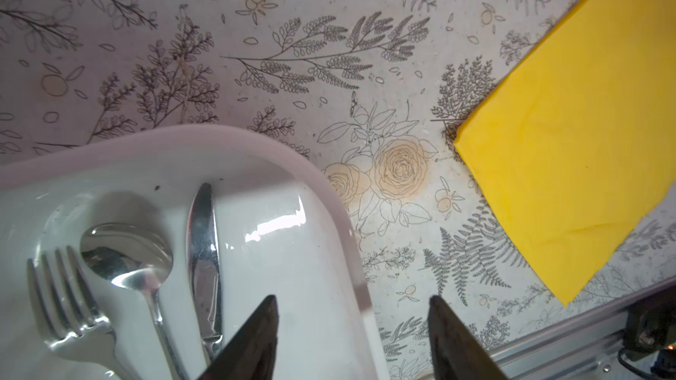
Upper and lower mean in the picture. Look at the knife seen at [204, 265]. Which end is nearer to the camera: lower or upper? Upper.
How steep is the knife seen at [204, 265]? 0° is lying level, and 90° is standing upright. 2 deg.
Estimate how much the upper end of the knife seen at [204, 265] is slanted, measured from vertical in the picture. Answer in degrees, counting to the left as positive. 5
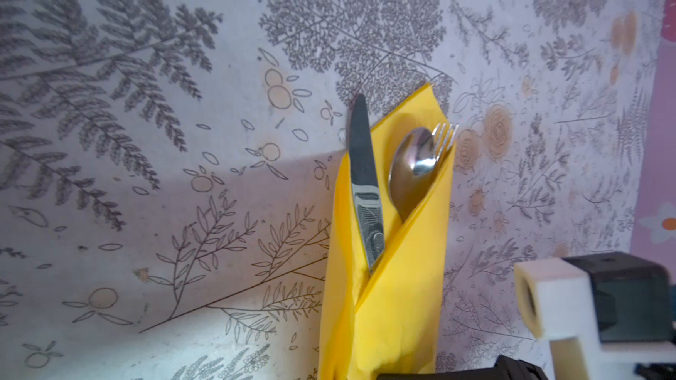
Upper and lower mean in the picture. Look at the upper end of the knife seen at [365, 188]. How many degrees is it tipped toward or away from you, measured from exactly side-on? Away by 2 deg.
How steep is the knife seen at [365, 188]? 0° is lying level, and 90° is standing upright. 6 deg.
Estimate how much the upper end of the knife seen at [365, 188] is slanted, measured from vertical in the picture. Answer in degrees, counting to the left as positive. 8
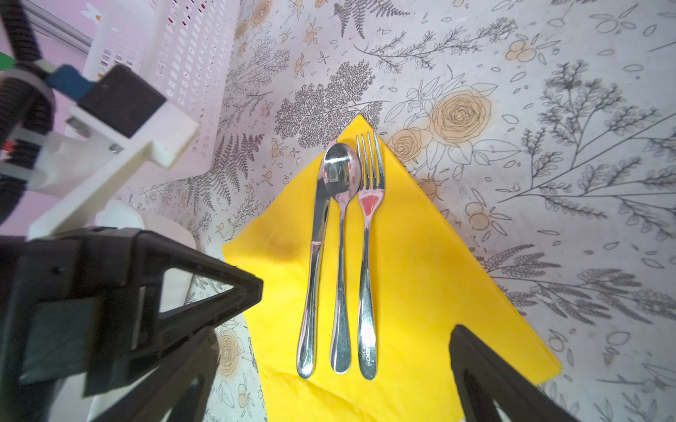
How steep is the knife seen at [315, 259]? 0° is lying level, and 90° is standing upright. 0 deg.
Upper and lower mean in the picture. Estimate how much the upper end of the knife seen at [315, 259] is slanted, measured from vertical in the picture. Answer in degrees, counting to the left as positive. -6
